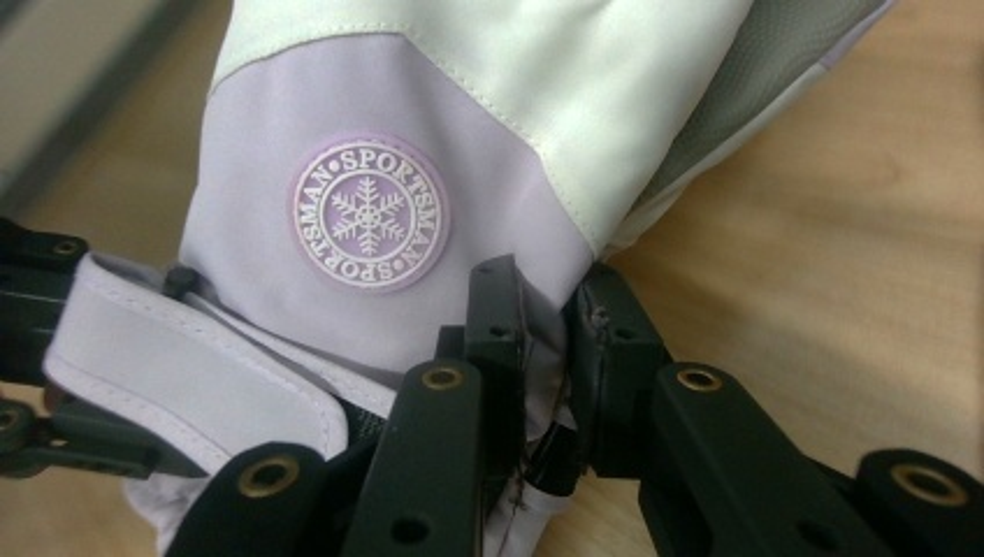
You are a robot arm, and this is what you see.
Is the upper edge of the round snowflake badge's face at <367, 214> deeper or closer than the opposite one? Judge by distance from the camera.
closer
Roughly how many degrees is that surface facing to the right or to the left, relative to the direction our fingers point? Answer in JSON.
{"direction": "left", "degrees": 1}
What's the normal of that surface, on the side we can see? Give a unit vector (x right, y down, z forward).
[-0.01, 0.29, -0.96]
